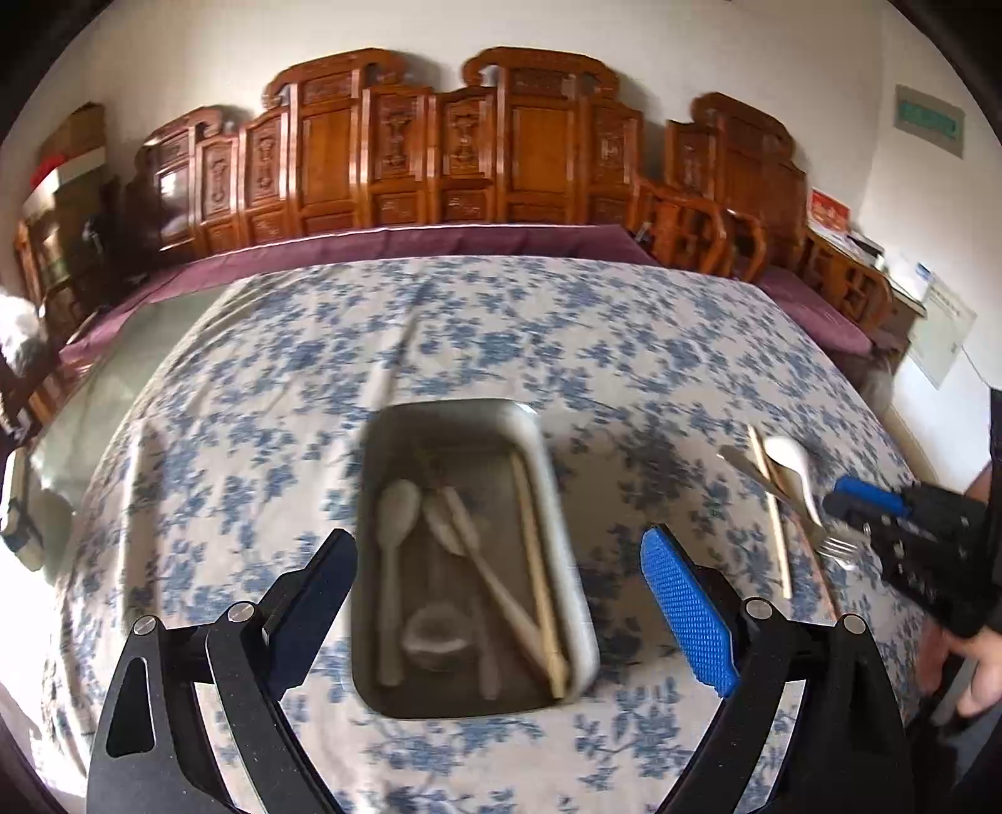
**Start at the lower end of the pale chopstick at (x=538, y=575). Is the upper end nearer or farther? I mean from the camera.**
farther

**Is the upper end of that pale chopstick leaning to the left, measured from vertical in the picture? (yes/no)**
yes

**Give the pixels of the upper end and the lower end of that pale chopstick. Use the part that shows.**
(x=515, y=450) and (x=560, y=698)

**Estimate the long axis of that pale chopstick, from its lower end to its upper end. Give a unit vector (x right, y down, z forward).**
x=-0.12, y=-0.67, z=0.73

